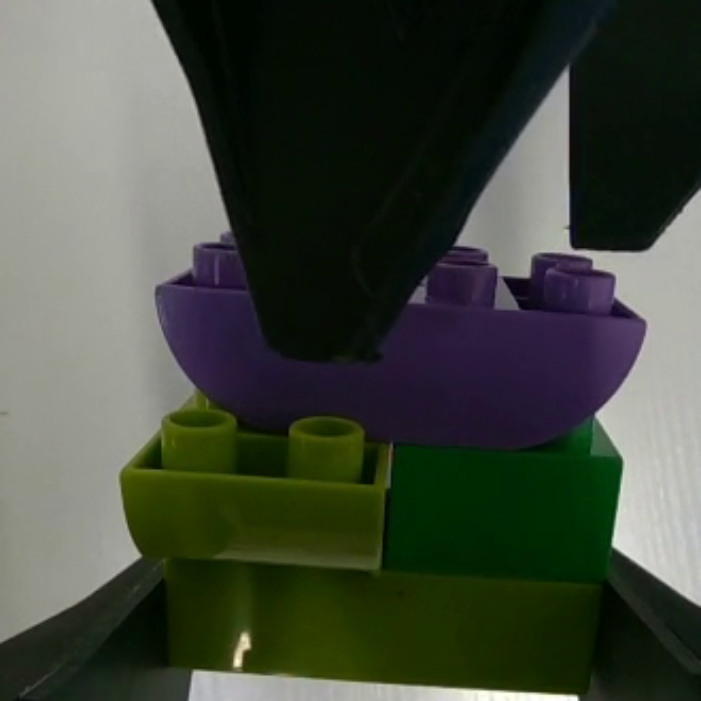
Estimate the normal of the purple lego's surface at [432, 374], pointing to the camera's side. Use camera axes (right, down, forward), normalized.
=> x=-0.08, y=0.26, z=-0.96
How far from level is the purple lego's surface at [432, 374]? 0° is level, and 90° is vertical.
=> 19°
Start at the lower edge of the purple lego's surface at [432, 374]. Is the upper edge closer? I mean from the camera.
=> yes
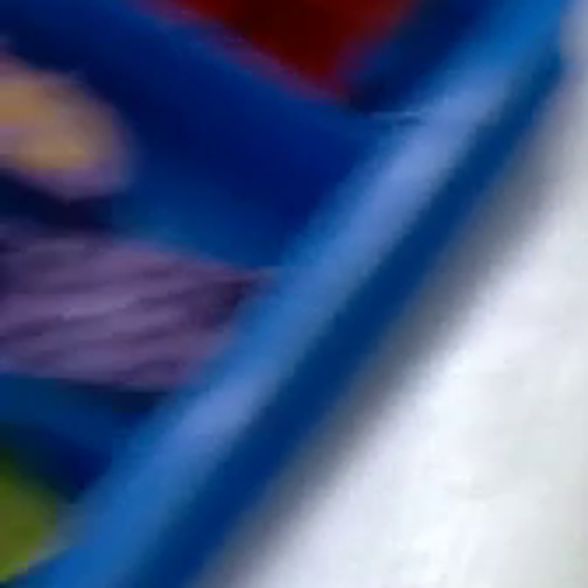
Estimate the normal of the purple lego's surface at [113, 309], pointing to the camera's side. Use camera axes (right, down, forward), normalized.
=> x=-0.01, y=-0.41, z=-0.91
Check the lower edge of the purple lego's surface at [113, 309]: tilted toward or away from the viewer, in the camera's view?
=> toward
